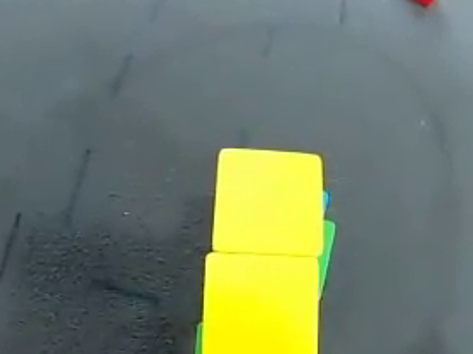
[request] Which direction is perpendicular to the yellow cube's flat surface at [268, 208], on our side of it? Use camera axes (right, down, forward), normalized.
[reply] x=0.01, y=-0.37, z=-0.93
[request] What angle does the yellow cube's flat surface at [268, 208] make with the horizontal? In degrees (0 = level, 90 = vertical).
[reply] 3 degrees
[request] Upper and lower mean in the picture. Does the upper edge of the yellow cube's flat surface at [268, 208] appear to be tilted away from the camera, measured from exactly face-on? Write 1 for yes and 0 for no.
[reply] 1
